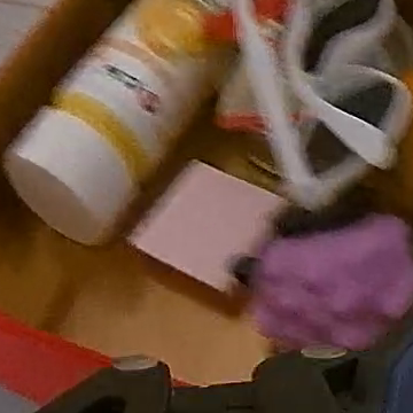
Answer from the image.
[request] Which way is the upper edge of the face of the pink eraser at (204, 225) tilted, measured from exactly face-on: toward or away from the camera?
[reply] Away.
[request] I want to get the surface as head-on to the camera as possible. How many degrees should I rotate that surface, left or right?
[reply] Turn it 13° right.
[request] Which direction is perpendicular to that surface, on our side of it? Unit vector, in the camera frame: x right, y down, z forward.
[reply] x=-0.18, y=-0.57, z=-0.81
